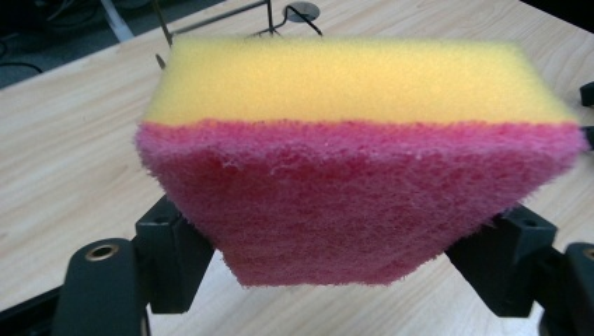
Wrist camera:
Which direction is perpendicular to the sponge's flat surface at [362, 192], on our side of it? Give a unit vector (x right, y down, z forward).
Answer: (0.02, 0.86, -0.50)
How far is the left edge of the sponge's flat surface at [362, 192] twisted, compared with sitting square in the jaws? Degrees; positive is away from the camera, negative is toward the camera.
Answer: -1
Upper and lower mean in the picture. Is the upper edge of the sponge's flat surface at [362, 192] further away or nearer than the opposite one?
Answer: nearer
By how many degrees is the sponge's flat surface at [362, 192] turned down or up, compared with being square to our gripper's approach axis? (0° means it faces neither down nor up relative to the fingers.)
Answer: down by 42°
